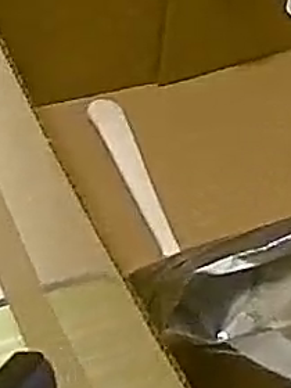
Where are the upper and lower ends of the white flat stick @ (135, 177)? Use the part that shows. (99, 98) and (172, 255)
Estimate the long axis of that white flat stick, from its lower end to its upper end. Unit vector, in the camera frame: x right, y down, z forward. (-0.34, -0.71, 0.62)
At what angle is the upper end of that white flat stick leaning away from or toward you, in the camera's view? Away from me by 40°
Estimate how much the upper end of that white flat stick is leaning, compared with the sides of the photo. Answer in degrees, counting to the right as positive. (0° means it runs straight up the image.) -25
